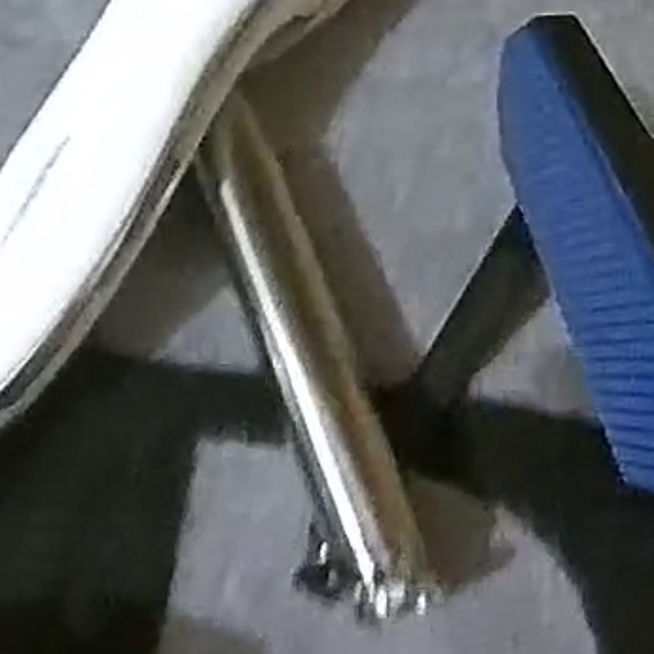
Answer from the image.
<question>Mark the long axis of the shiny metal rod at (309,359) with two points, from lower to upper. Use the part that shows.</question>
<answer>(399,616) and (221,98)</answer>
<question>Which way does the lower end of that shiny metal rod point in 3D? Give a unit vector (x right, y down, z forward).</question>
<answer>(0.31, 0.87, -0.38)</answer>
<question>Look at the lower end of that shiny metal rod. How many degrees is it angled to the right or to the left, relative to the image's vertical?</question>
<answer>19° right</answer>
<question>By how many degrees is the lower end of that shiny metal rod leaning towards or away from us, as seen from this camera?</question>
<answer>23° towards</answer>
